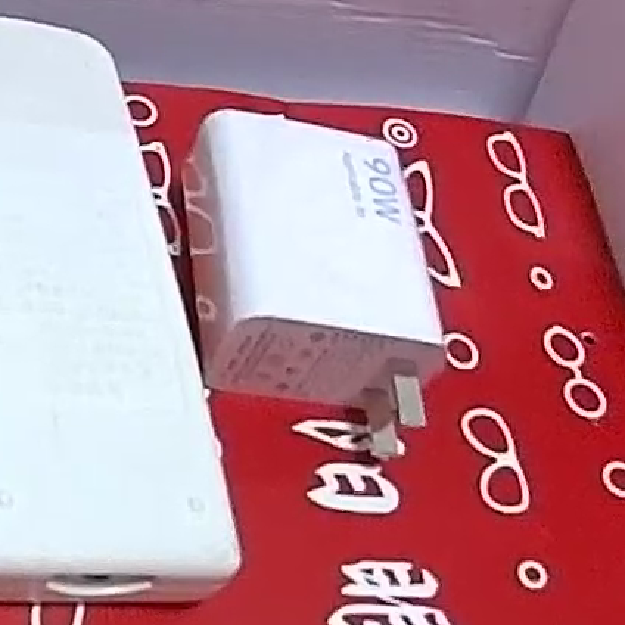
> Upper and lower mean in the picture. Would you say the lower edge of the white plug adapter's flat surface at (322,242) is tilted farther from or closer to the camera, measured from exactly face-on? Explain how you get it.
Normal (right, down, forward): [0.36, -0.57, -0.74]
Result: closer to the camera
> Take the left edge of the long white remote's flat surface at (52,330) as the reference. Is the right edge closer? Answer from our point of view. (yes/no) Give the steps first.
Normal (right, down, forward): [0.51, -0.53, -0.68]
Result: no
